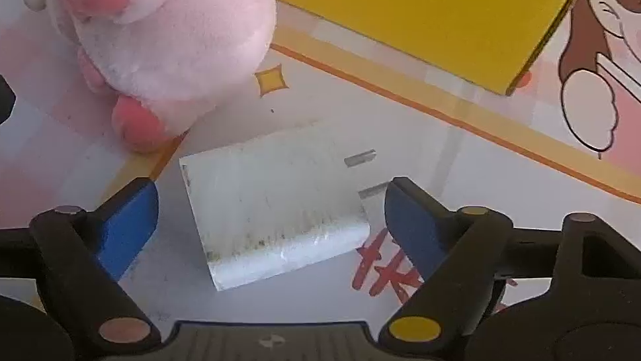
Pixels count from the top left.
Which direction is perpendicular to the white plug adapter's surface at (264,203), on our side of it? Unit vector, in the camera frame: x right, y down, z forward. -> [0.06, -0.31, -0.95]
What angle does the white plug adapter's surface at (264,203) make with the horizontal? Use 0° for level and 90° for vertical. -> 5 deg
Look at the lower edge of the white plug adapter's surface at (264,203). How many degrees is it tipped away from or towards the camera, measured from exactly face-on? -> 16 deg towards the camera
